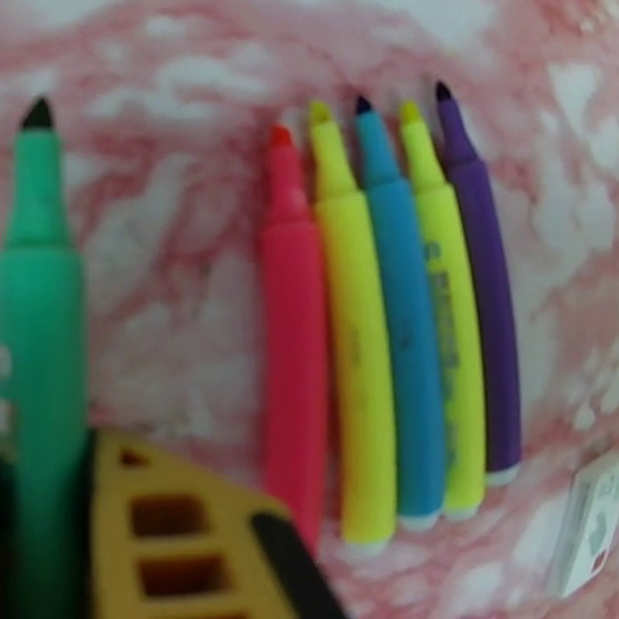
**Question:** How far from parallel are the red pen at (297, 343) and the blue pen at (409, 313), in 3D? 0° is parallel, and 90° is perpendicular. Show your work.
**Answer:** Ends: upper (279, 125); lower (288, 556)
Axis, lower to upper (right, down, forward): [-0.07, -1.00, 0.00]
Other ends: upper (361, 97); lower (422, 529)
Other axis, lower to upper: [-0.19, -0.98, -0.02]
Result: 7 degrees.

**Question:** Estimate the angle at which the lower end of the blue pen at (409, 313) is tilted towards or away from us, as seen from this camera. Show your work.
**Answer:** Ends: lower (422, 529); upper (361, 97)
Axis, upper to lower (right, down, forward): [0.19, 0.98, 0.02]
Result: 5 degrees away from us.

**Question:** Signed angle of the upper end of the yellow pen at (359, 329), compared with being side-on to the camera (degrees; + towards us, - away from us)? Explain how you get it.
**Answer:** Ends: upper (317, 101); lower (367, 553)
Axis, lower to upper (right, down, forward): [-0.16, -0.99, -0.04]
Result: 6

